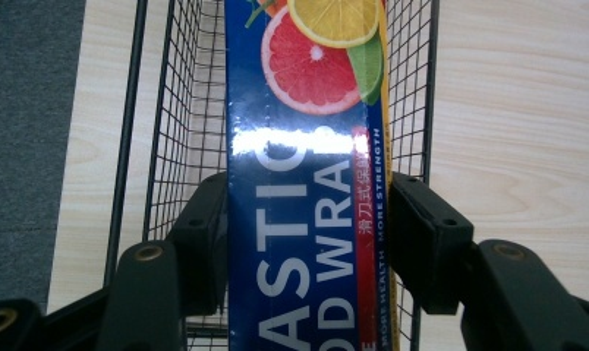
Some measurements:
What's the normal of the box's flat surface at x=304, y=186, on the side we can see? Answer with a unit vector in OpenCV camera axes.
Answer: (0.03, -0.09, -1.00)
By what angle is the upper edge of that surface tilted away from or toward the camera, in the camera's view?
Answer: 3° away from the camera
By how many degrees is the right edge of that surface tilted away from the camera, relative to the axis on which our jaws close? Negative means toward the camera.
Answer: -1
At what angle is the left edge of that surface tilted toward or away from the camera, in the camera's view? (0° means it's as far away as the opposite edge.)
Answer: 4° toward the camera
